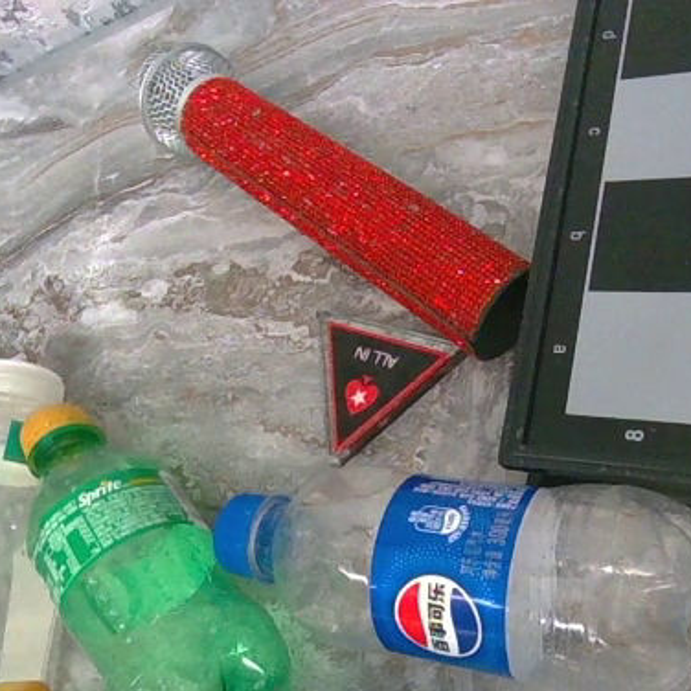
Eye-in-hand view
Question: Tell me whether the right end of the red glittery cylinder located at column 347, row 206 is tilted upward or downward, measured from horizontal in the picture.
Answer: downward

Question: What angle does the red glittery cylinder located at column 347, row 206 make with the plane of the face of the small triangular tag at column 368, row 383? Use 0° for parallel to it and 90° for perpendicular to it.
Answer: 2 deg

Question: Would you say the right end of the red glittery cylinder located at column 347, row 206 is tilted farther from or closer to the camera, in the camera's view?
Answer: closer to the camera

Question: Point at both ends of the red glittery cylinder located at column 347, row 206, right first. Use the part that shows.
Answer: column 525, row 327 and column 143, row 69

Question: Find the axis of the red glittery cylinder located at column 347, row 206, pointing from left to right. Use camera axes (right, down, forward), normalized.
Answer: [0.64, 0.52, -0.57]

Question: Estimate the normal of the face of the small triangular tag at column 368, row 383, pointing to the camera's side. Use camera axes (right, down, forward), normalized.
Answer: [-0.45, -0.39, -0.80]

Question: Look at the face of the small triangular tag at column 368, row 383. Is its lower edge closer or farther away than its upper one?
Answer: closer

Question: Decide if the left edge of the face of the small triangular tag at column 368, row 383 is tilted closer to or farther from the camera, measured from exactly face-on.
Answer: farther from the camera

